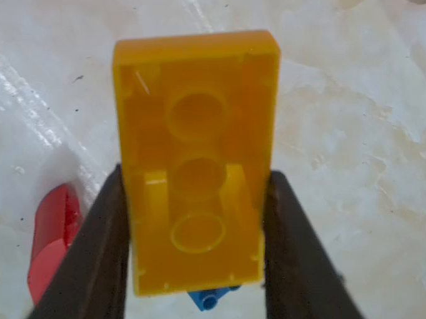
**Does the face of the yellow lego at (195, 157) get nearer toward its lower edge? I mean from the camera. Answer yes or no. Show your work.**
Normal (right, down, forward): (0.15, 0.66, -0.74)
Result: no

